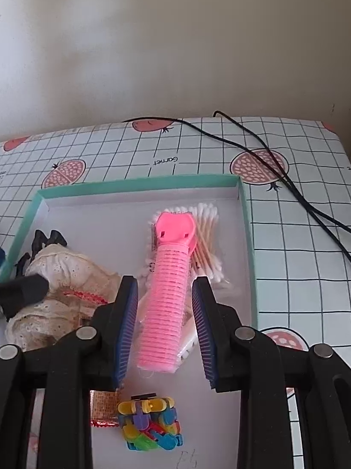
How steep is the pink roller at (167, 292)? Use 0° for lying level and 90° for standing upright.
2°

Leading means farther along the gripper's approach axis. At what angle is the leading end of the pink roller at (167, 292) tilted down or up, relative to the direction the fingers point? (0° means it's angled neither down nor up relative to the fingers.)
40° up

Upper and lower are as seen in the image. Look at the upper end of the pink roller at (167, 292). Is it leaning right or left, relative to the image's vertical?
right

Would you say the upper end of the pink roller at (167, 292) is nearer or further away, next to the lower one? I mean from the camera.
further away

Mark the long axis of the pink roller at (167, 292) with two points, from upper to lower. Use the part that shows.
(179, 212) and (154, 371)

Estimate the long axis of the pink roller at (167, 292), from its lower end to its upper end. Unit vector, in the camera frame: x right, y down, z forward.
x=0.13, y=-0.85, z=0.52

